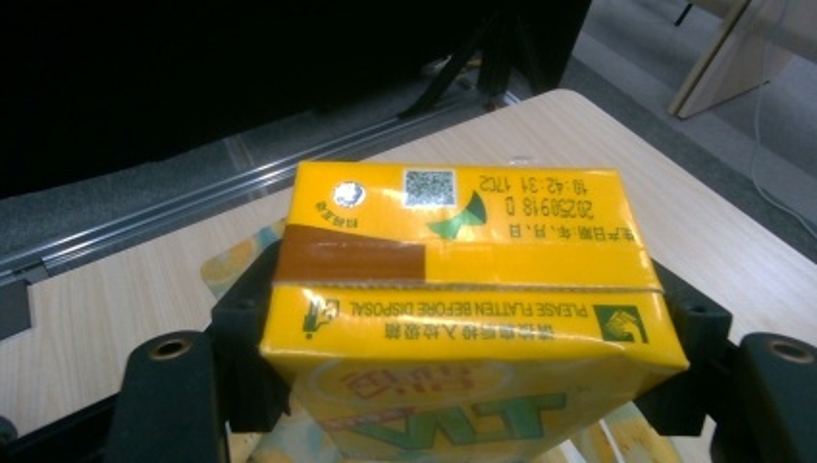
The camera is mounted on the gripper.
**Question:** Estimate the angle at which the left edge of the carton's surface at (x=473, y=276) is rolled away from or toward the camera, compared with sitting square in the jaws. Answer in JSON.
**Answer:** {"direction": "toward", "degrees": 1}

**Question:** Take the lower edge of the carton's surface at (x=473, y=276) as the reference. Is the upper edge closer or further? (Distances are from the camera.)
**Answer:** further

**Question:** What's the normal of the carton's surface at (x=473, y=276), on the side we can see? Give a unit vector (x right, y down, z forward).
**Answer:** x=0.02, y=-0.53, z=-0.85

